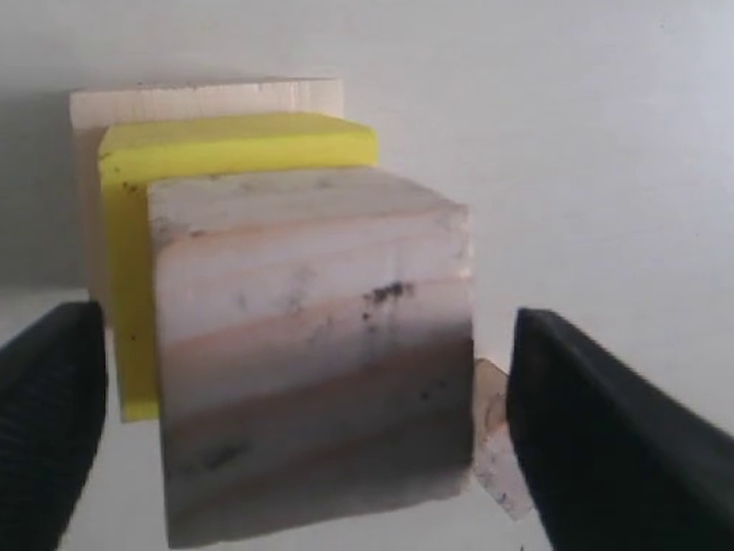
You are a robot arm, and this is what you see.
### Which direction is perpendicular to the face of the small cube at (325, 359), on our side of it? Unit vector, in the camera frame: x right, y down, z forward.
(0.35, 0.24, -0.91)

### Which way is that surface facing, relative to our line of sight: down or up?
Down.

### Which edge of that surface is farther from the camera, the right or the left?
The right edge.

